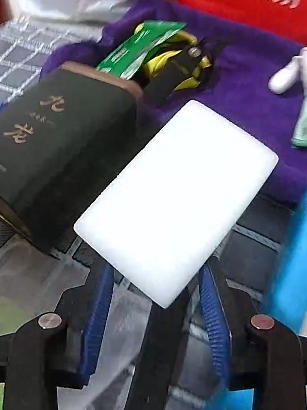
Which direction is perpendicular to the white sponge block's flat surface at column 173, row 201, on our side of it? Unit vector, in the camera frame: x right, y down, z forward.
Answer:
[-0.01, -0.31, -0.95]
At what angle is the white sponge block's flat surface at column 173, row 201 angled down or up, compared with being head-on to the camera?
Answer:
Up by 19°.
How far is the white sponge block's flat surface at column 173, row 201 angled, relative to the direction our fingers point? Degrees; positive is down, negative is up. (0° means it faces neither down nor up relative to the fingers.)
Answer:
-36
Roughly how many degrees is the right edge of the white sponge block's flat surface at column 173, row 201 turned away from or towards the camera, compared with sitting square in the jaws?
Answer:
0°.
